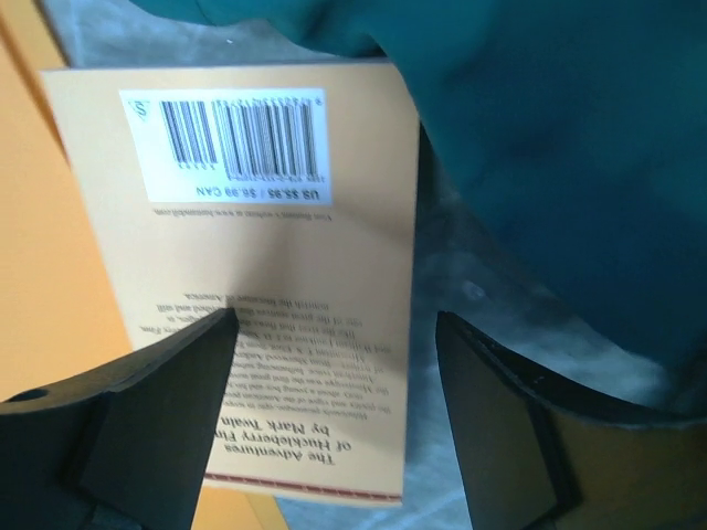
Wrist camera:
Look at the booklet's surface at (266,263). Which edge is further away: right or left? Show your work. Normal (right, down, forward): (-0.12, 0.46, -0.88)
Result: the left edge
